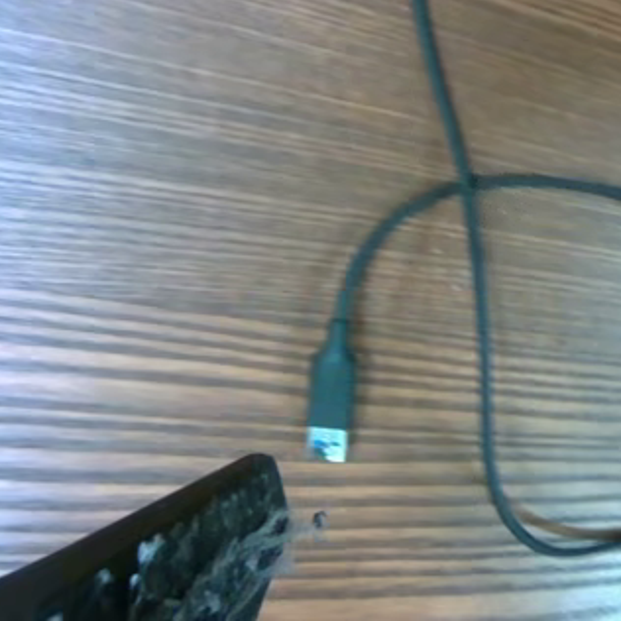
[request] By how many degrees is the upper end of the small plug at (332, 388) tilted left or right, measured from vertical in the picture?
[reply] 4° right
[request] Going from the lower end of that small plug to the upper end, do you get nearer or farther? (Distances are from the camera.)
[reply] Nearer
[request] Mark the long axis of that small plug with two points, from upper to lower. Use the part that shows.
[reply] (338, 319) and (327, 461)
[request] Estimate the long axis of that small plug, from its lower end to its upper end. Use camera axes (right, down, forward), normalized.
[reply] (0.06, -0.98, -0.18)
